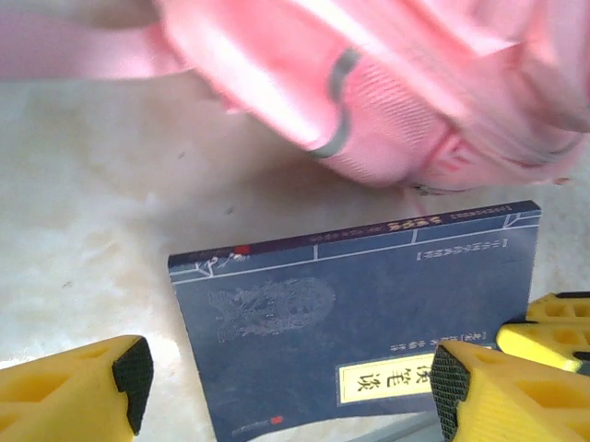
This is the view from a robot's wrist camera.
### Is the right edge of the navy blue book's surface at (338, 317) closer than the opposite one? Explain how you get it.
Normal (right, down, forward): [0.16, 0.41, -0.90]
Result: no

